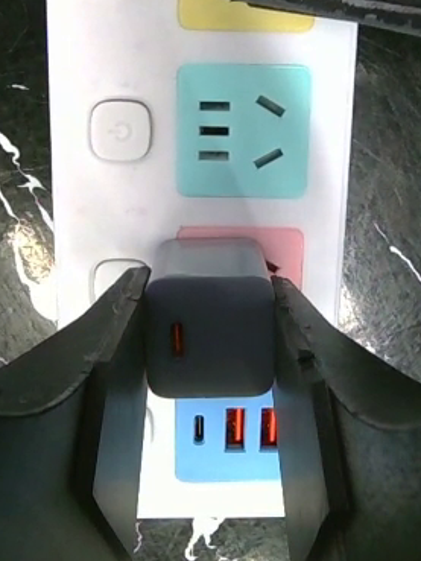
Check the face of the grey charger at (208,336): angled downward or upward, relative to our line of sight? Down.
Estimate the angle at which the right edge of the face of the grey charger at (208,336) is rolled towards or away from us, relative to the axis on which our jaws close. 0°.
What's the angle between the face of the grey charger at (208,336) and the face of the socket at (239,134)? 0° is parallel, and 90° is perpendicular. 4°.
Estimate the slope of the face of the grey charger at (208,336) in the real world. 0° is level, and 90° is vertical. 4°.
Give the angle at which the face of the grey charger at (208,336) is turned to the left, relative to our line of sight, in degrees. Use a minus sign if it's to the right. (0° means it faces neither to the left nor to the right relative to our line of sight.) 1
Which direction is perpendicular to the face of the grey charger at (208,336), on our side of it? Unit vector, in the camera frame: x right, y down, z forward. (-0.02, 0.24, -0.97)
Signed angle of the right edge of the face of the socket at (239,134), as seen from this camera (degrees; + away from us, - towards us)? 3
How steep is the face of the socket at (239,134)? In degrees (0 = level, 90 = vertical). 0°.
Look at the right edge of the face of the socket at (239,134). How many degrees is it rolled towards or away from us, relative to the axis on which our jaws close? 2° away.
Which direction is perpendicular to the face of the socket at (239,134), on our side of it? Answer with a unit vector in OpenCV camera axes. (0.01, 0.31, -0.95)
